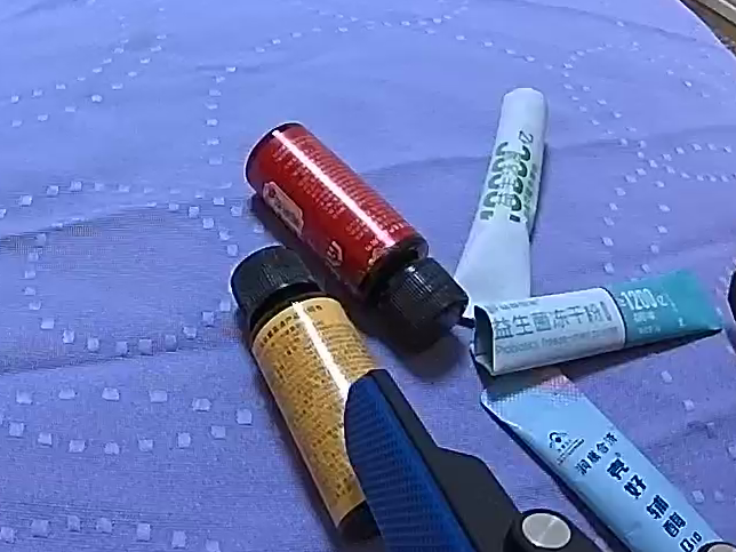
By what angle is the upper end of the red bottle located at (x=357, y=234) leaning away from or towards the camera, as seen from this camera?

Away from the camera by 21 deg

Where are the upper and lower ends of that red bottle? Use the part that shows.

(x=263, y=139) and (x=447, y=332)

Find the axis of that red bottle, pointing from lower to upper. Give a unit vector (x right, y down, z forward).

[-0.65, -0.70, 0.29]

